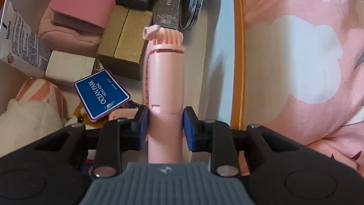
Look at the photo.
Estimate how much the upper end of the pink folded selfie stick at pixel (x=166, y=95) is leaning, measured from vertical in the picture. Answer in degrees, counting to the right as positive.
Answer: 0
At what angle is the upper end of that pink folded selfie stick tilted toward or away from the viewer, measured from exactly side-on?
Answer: 3 degrees toward the viewer
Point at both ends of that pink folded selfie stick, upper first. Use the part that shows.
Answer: (x=166, y=26) and (x=165, y=163)
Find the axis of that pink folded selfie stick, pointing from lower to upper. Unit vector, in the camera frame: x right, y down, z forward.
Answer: [0.01, -1.00, -0.08]
